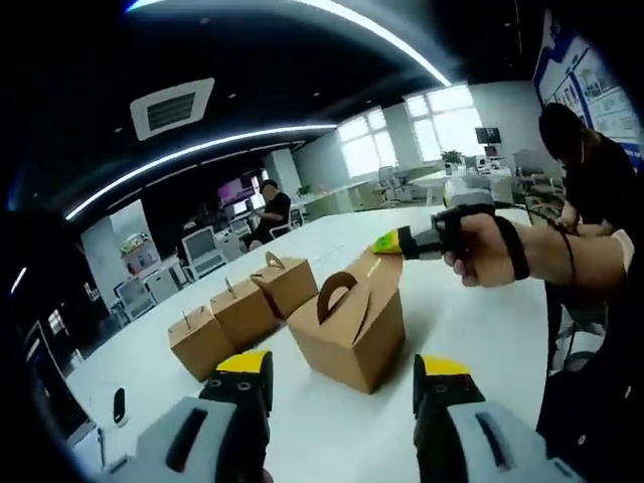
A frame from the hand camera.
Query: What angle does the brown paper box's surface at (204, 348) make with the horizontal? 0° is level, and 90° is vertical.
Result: 90°
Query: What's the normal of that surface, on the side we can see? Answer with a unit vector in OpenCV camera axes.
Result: [0.66, -0.02, -0.75]
